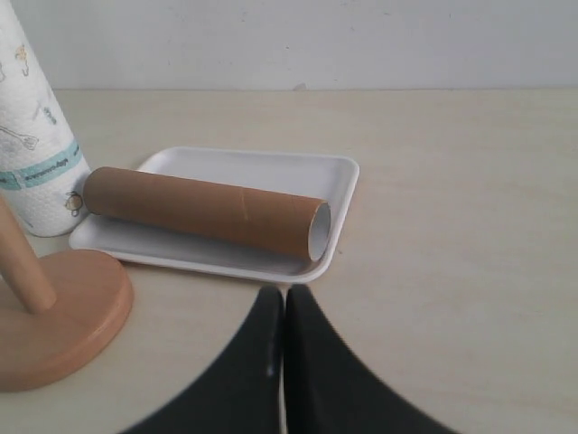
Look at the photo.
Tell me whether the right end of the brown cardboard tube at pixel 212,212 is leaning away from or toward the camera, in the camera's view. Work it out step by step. Ends: right 328,235; left 83,186
Axis, left to right (right, down, forward): [0.89, 0.17, -0.43]
Result: toward
